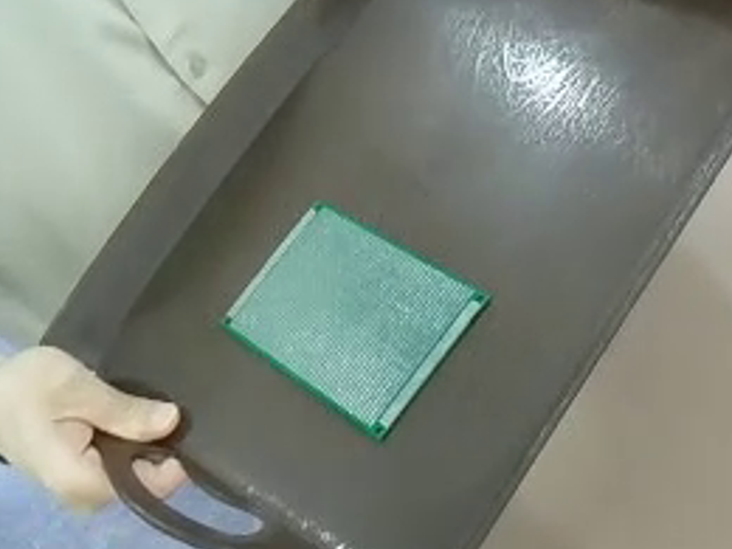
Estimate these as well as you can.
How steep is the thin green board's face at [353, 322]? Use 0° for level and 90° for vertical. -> 5 degrees
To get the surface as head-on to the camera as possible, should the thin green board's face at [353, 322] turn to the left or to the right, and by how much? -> turn it 27 degrees to the right
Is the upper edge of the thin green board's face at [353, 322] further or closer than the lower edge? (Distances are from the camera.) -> further
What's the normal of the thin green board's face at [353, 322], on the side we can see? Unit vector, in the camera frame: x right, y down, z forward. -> x=-0.39, y=-0.47, z=-0.79
